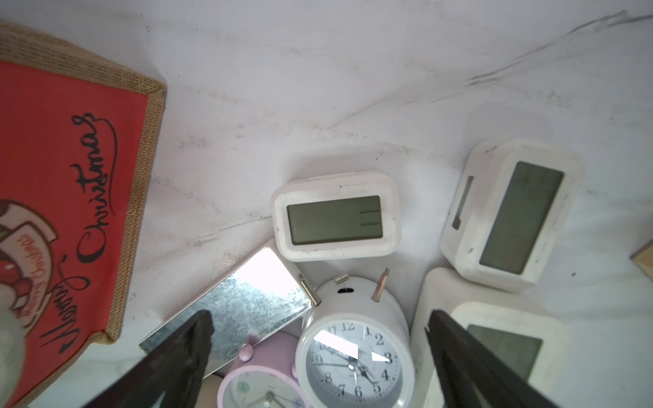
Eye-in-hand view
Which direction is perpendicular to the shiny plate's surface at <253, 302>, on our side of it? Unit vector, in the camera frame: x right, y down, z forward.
(-0.05, 0.26, -0.96)

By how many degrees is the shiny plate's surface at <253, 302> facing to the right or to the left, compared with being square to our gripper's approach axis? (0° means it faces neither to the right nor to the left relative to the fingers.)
To the left by 4°

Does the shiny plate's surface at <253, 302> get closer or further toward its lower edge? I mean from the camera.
Further

